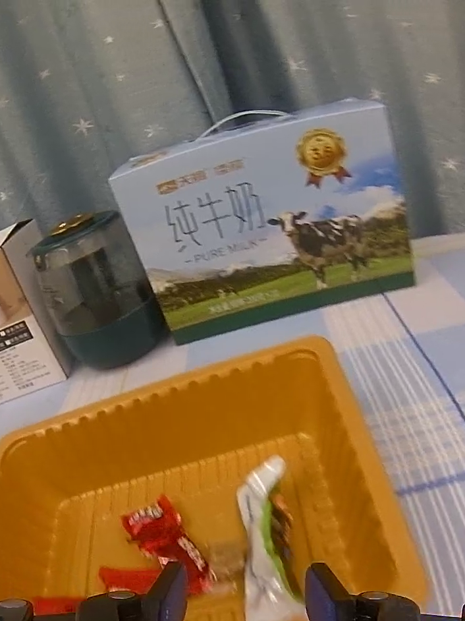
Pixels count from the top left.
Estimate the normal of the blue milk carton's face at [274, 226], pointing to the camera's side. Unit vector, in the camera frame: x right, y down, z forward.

[0.00, 0.41, -0.91]

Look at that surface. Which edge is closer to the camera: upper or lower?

The upper edge

